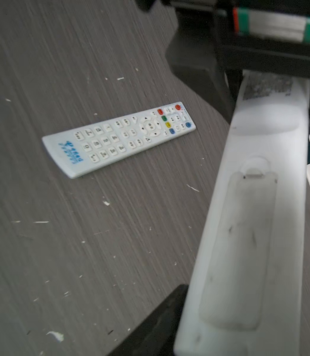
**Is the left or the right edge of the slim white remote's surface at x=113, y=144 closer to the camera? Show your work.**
Normal (right, down, forward): x=0.27, y=-0.24, z=-0.93
Result: Left.

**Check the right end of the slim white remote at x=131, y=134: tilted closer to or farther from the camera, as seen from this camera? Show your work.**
Ends: right x=190, y=113; left x=55, y=162
Axis, left to right (right, down, forward): x=0.80, y=-0.48, z=0.36
Result: Farther.

